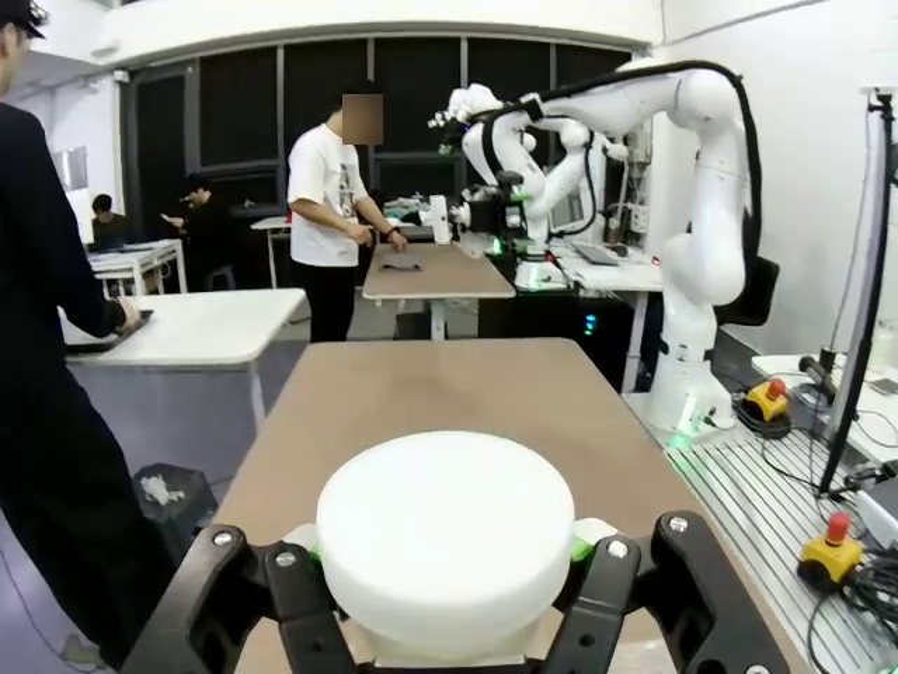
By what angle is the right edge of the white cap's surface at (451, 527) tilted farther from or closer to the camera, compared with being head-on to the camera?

0 degrees.

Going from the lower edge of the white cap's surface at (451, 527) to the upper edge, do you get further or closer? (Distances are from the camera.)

Further.

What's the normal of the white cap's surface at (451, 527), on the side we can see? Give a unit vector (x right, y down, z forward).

[-0.01, -0.88, -0.47]

